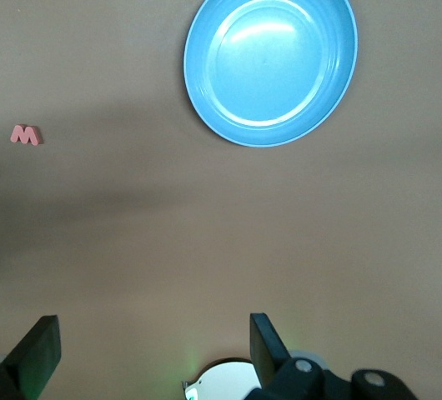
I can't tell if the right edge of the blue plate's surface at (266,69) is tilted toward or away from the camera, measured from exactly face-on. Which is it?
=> Away from the camera.
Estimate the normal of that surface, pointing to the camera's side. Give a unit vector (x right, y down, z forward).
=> [0.11, 0.39, -0.92]
